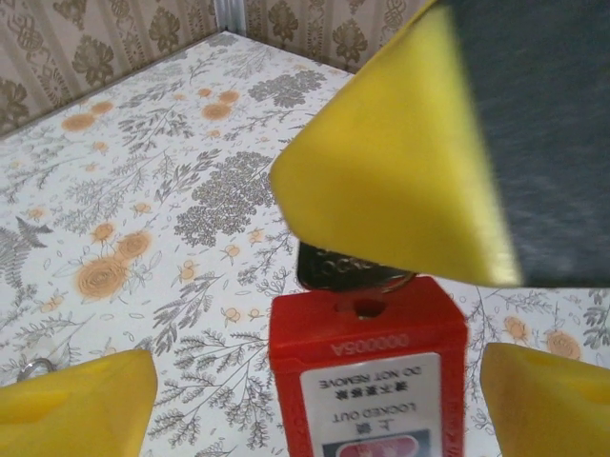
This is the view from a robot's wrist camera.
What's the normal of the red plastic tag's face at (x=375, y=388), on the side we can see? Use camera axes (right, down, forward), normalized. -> [0.02, 0.33, -0.94]
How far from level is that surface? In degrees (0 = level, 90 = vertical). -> 60°
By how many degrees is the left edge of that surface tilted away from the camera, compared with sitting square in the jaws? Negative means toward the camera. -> -2
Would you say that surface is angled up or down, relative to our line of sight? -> down
